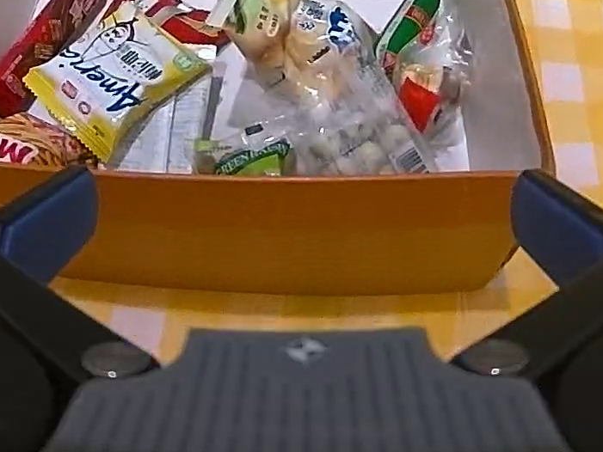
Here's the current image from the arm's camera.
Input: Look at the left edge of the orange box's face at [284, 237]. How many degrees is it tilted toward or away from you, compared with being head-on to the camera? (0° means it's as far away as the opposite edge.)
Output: 5° away
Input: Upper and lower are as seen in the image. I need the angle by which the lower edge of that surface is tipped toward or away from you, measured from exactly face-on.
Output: 65° away
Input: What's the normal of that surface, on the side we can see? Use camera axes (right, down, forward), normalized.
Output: x=-0.02, y=0.90, z=-0.44
